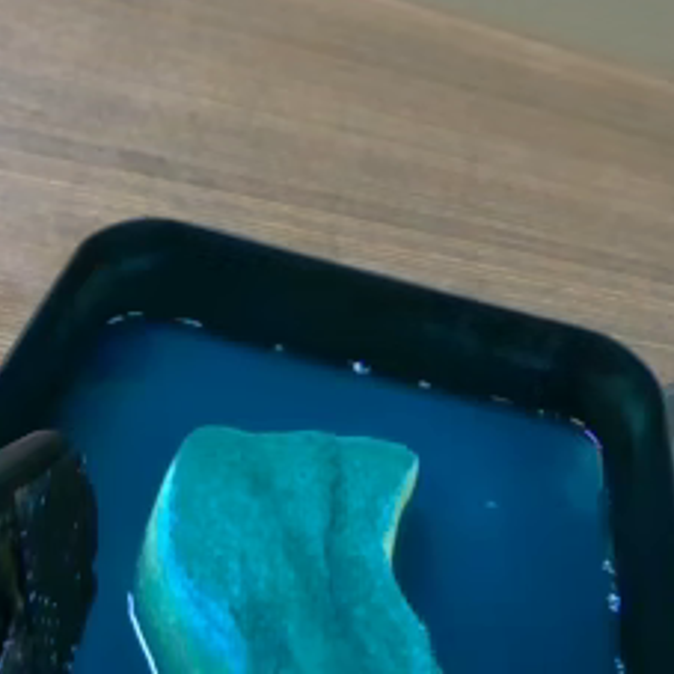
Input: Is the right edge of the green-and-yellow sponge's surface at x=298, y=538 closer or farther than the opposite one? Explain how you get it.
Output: Normal (right, down, forward): x=0.17, y=-0.68, z=-0.71
Result: farther
